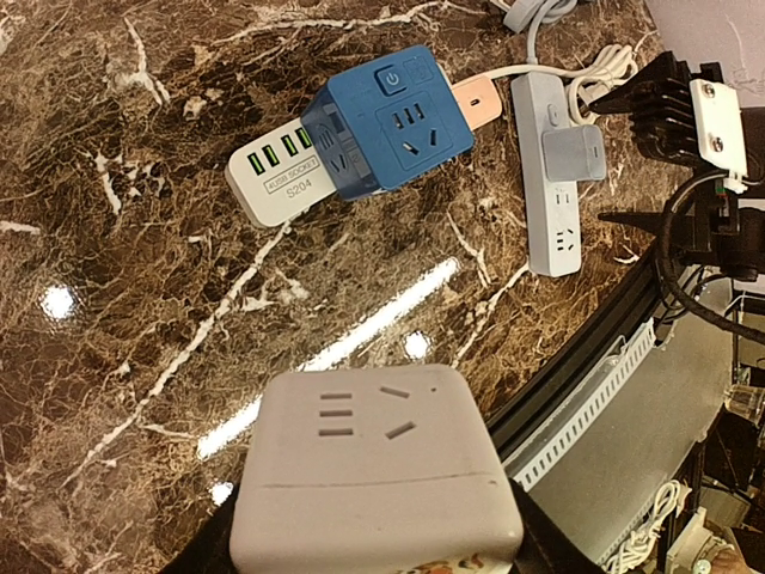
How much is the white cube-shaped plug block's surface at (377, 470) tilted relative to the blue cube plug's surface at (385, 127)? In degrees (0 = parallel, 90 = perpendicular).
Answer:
74 degrees
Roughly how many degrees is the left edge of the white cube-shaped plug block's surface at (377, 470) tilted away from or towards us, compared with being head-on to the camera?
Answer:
0 degrees
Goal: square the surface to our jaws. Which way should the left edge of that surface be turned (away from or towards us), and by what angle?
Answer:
turn it away from us by 1 degree
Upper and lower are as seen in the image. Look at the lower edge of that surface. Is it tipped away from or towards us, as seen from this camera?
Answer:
towards us
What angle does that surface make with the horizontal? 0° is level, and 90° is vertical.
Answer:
75 degrees
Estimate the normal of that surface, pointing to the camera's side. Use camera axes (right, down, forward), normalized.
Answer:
x=0.00, y=-0.91, z=-0.41
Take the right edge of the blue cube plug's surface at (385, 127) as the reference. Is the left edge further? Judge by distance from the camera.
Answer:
no
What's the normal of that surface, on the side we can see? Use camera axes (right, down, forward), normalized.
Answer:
x=0.38, y=0.12, z=-0.92
